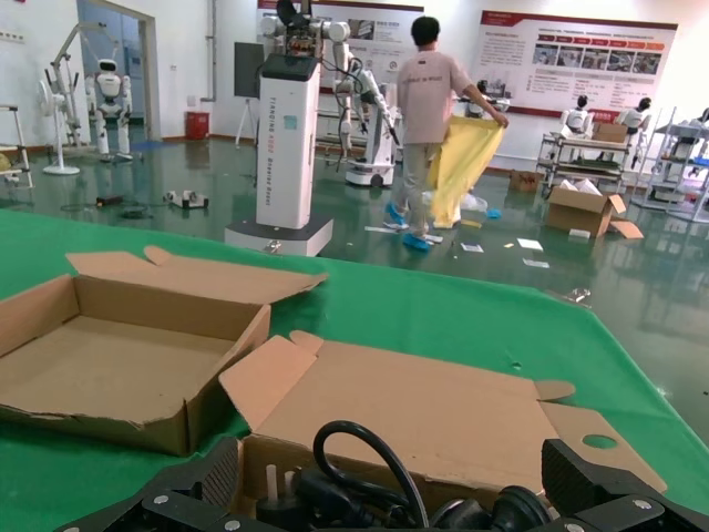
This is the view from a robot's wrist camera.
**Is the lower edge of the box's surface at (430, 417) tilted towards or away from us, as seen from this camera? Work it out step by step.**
Normal (right, down, forward): (0.13, -0.98, -0.16)
Result: Towards.

